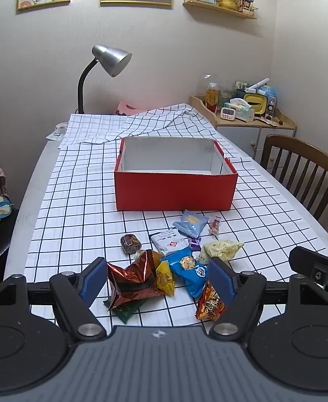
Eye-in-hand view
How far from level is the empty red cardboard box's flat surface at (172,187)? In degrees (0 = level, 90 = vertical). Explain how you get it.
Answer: Normal (right, down, forward): (0.05, 0.65, -0.76)
Up: (0.05, -0.80, -0.60)
Result: 86°
